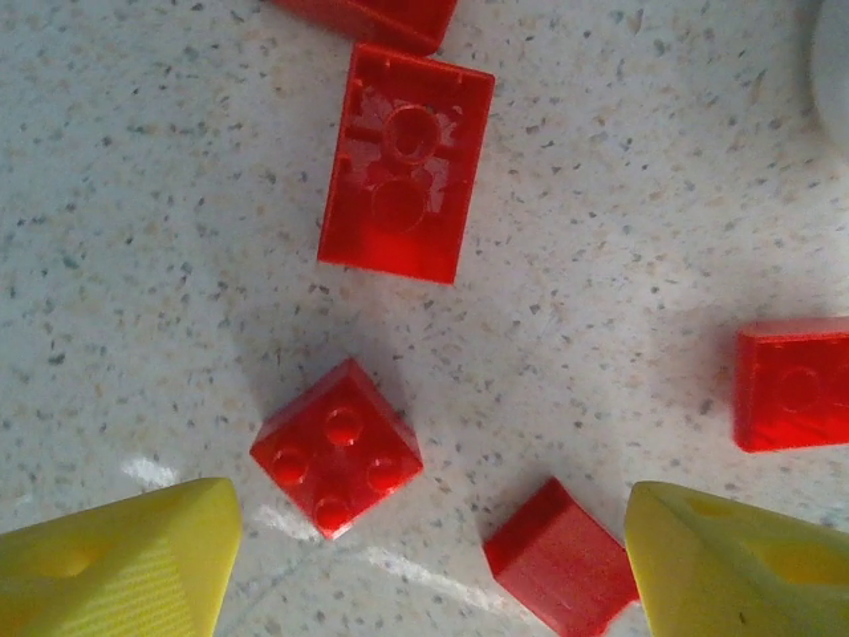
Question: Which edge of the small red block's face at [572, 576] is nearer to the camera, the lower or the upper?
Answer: the upper edge

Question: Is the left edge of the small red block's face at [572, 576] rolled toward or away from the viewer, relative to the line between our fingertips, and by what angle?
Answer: 7 degrees toward the viewer

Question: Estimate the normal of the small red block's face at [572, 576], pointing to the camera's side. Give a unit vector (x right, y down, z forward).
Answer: [0.11, 0.16, -0.98]

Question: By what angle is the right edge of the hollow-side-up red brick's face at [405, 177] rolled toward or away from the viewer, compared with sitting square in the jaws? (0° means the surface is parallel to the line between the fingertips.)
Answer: 7 degrees away from the viewer

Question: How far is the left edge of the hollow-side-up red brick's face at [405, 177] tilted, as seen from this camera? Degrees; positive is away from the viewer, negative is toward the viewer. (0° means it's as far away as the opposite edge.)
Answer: -3

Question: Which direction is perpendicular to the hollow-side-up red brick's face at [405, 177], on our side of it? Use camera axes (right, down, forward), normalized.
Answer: [0.09, 0.15, -0.98]

